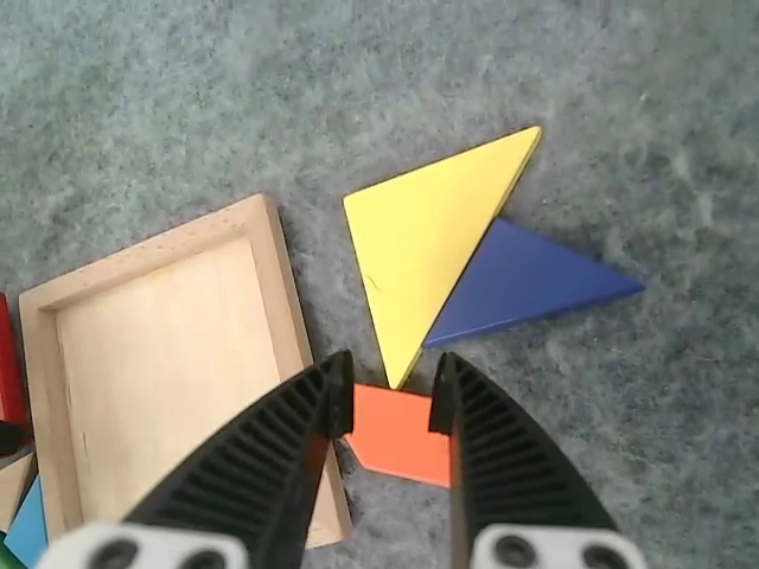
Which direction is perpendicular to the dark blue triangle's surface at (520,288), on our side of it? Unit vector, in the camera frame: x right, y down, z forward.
x=-0.35, y=-0.14, z=-0.93
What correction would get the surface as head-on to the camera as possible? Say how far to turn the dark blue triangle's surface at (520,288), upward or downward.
Turn it downward by 7 degrees
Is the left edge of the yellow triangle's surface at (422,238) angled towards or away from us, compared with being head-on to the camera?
Away from us
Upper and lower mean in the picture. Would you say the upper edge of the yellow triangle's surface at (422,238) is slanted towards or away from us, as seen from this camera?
Away from us
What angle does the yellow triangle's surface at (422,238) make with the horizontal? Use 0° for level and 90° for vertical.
1 degree
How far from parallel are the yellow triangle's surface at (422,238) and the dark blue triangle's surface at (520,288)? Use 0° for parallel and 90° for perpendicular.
3 degrees
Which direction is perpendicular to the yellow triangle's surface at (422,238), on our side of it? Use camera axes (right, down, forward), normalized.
x=-0.31, y=-0.10, z=-0.94
